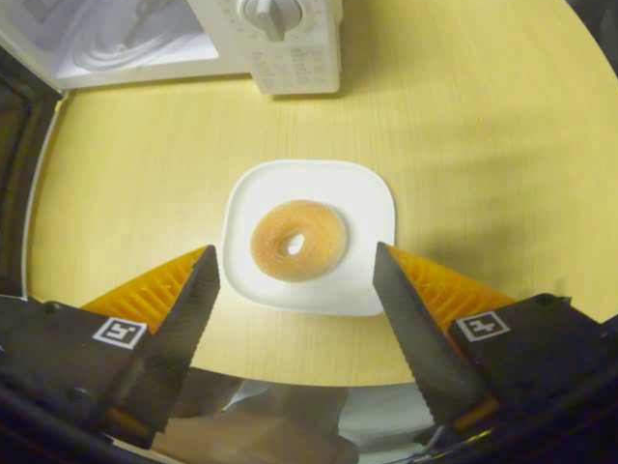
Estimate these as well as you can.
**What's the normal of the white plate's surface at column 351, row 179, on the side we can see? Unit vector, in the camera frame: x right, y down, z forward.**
[-0.12, -0.07, -0.99]

